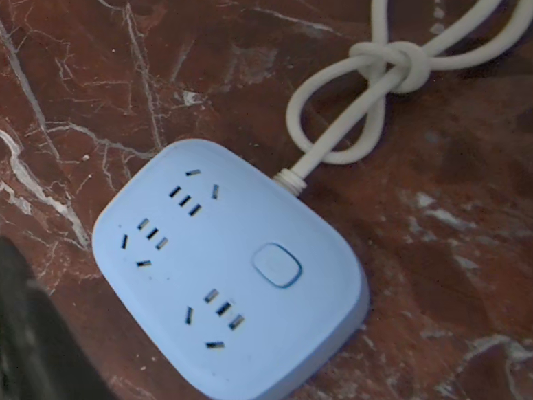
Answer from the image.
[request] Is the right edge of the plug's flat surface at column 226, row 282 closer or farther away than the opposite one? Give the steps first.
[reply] Normal (right, down, forward): x=-0.15, y=-0.31, z=-0.94
Result: Closer.
